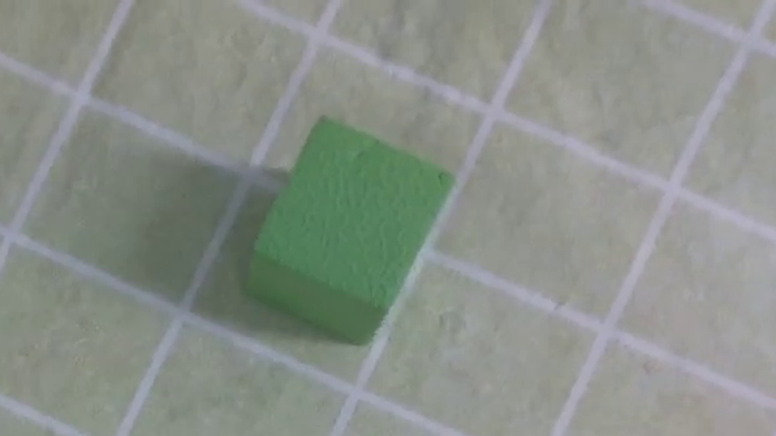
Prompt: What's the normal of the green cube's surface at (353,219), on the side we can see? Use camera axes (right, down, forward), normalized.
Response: x=0.16, y=-0.30, z=-0.94

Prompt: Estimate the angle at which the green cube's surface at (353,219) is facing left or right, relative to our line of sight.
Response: right by 8°

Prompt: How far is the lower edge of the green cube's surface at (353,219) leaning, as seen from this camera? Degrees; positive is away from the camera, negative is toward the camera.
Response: -18

